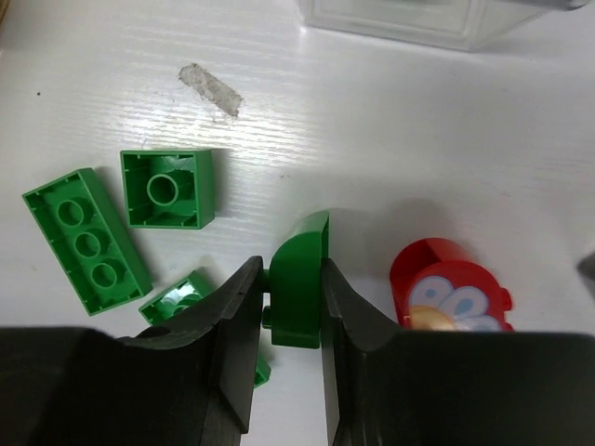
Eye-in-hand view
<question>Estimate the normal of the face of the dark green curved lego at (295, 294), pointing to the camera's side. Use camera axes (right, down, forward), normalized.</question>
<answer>x=-0.10, y=0.19, z=-0.98</answer>
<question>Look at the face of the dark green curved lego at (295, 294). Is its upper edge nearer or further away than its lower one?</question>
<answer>nearer</answer>
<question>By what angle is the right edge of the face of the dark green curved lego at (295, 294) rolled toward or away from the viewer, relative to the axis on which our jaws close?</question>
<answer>4 degrees toward</answer>
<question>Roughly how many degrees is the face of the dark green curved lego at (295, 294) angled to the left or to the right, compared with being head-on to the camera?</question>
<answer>6 degrees left</answer>
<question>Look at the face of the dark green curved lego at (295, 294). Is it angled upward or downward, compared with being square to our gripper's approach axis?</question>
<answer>up</answer>
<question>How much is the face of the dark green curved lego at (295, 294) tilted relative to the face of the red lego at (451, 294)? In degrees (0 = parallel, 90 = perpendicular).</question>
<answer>2 degrees</answer>
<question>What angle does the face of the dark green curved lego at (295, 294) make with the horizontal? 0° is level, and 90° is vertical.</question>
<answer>3 degrees</answer>
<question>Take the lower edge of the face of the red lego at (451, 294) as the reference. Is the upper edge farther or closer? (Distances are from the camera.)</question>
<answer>closer</answer>
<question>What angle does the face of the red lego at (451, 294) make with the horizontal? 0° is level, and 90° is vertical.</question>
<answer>1 degree</answer>
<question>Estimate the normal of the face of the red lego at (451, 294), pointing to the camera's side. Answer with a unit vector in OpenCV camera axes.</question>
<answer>x=-0.09, y=0.22, z=-0.97</answer>
